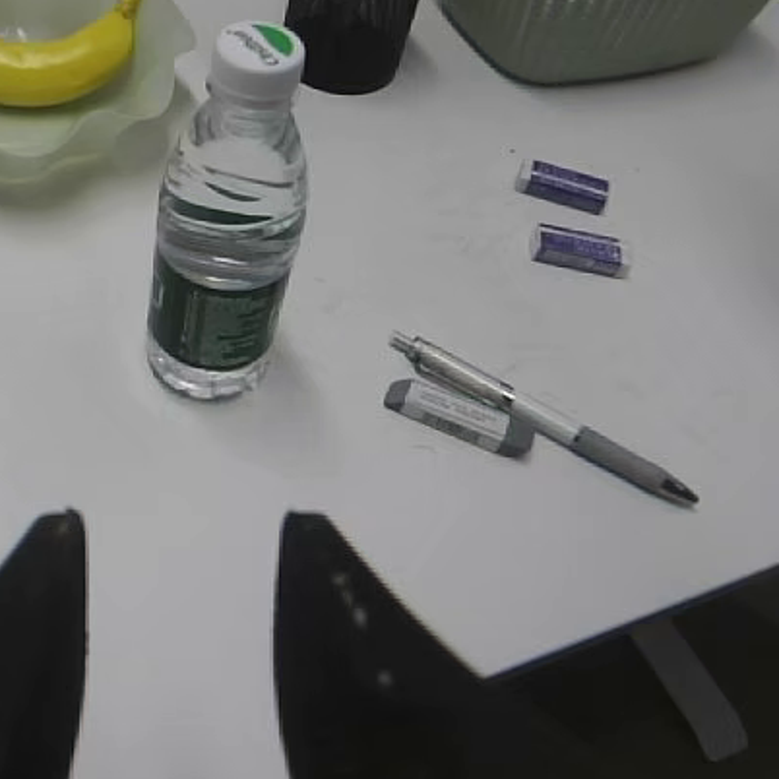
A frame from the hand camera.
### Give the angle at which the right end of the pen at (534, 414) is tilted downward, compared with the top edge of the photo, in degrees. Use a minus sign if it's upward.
28

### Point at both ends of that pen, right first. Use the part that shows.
(696, 501) and (391, 338)

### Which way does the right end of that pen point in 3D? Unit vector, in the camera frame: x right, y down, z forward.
[0.87, 0.49, -0.10]

